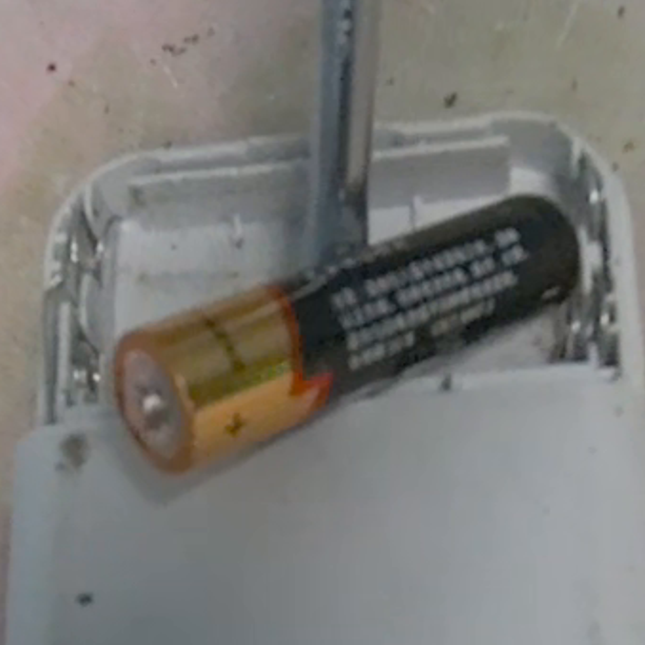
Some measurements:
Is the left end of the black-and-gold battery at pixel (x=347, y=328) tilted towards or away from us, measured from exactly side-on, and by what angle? Towards us by 26°.
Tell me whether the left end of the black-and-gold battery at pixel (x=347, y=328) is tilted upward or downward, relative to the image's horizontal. Downward.
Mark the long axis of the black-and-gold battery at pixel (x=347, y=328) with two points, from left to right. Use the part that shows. (x=123, y=425) and (x=576, y=229)
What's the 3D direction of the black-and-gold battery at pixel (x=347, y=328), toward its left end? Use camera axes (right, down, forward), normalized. x=-0.85, y=0.33, z=-0.41
